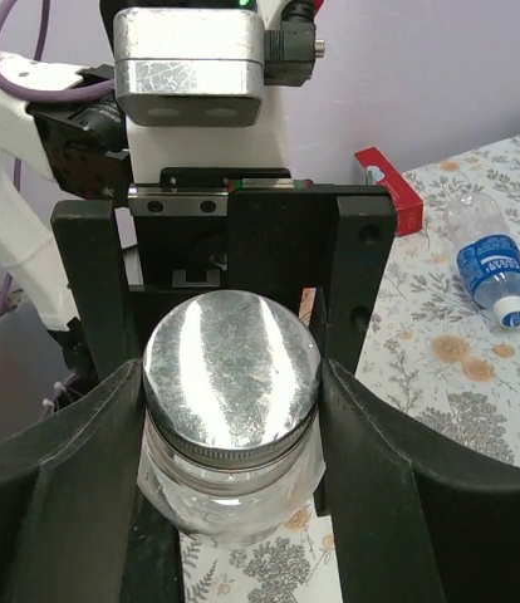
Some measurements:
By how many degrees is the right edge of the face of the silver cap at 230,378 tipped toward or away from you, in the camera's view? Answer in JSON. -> {"direction": "none", "degrees": 0}
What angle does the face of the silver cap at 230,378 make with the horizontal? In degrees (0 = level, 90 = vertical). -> 18°
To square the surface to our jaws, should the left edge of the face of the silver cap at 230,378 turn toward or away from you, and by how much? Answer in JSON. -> {"turn": "away", "degrees": 1}
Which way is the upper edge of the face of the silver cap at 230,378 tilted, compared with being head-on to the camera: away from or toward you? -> away
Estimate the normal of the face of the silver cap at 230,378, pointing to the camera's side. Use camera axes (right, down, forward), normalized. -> x=0.05, y=-0.63, z=-0.78
